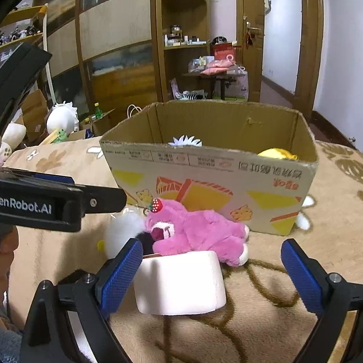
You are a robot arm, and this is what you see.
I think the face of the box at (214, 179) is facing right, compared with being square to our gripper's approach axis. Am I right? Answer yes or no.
no
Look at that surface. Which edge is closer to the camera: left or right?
right
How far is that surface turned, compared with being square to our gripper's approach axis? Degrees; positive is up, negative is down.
-31
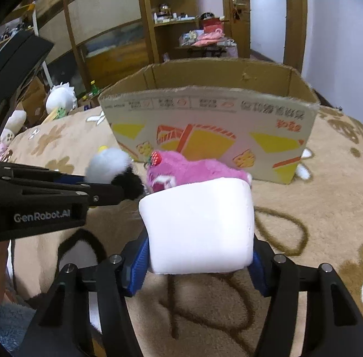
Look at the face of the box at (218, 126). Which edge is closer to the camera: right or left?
right
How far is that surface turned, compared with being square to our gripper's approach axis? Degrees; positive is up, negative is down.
-40
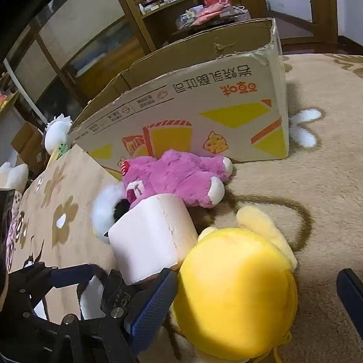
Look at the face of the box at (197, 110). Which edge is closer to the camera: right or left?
right
